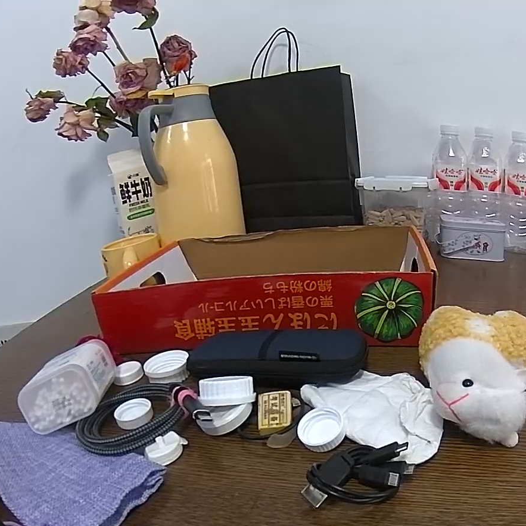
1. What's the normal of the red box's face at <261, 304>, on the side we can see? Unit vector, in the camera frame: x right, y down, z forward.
[-0.21, 0.30, -0.93]
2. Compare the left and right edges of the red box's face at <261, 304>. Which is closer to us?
Right
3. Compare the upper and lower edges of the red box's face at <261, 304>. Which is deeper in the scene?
Lower
